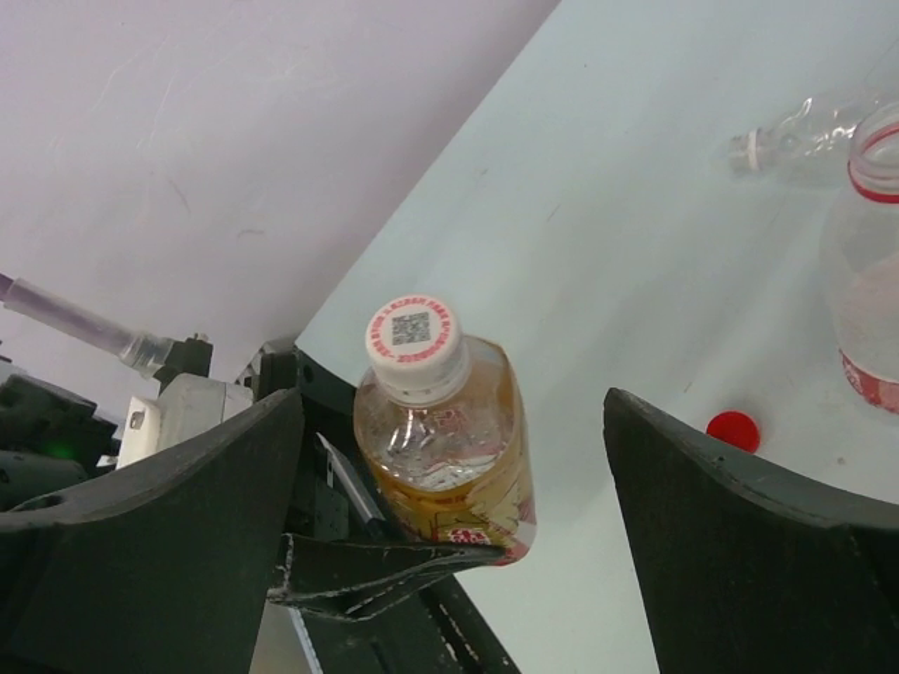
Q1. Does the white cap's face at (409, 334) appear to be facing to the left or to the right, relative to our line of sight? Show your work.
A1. Normal (right, down, forward): x=-0.14, y=-0.53, z=-0.84
Result: Left.

